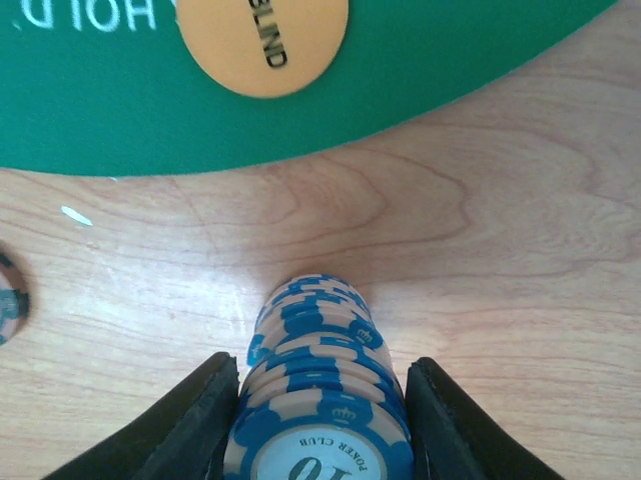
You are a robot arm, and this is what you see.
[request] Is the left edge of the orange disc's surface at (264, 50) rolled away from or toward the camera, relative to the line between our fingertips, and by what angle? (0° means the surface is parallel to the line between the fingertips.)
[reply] 0 degrees
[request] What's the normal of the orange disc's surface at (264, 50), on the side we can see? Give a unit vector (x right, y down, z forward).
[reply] [-0.03, 0.27, -0.96]
